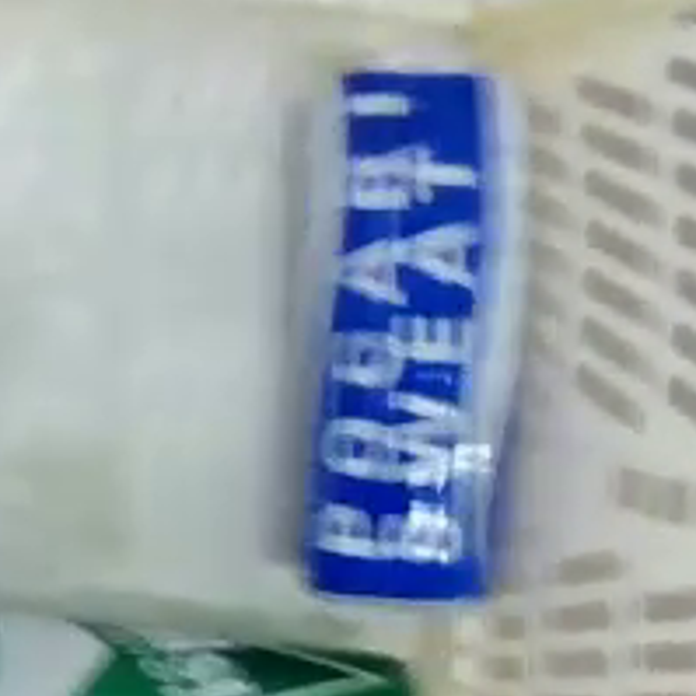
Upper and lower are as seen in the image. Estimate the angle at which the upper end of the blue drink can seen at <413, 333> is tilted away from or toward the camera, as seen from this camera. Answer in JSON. {"direction": "toward", "degrees": 1}
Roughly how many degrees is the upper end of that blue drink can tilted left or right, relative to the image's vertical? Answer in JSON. {"direction": "right", "degrees": 4}
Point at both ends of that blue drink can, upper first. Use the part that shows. <426, 64> and <387, 602>
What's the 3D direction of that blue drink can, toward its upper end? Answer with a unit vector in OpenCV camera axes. (0.08, -1.00, -0.03)
